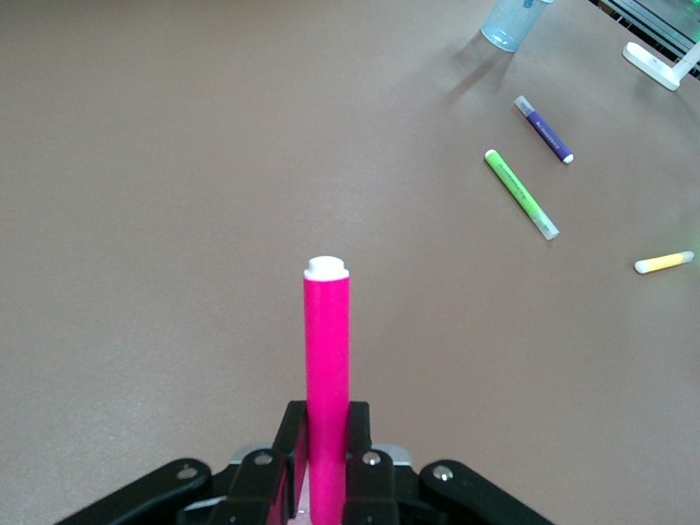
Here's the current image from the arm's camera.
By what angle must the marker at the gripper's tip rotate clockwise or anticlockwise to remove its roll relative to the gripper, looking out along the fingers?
Turn it anticlockwise by 2°
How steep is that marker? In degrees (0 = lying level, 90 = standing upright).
41°
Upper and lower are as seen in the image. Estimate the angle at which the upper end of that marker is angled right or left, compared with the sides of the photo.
0°
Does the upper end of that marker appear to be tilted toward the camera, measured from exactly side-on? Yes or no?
Yes
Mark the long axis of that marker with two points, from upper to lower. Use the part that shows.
[328, 256] and [327, 524]
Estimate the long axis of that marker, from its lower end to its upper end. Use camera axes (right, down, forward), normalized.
(0.01, -0.99, -0.16)
